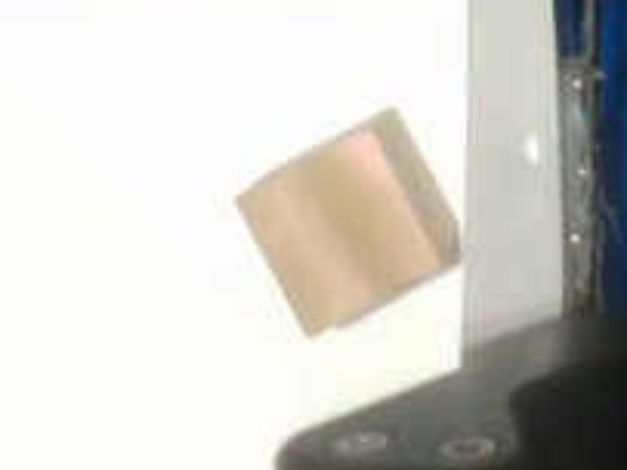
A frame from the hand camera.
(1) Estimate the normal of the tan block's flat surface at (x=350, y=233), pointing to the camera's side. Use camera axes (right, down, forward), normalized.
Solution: x=-0.20, y=0.21, z=-0.96
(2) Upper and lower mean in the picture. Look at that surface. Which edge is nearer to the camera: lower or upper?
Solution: the upper edge
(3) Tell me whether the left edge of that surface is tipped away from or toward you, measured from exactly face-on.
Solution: away from me
